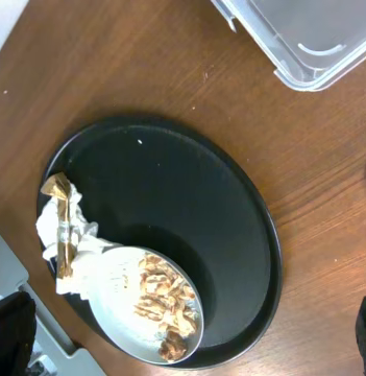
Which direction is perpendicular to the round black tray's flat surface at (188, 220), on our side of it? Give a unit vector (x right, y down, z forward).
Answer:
(-0.41, 0.28, -0.87)
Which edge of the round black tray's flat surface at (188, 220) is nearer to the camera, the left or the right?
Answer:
right
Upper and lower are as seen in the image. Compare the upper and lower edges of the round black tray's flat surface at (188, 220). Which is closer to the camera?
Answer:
upper
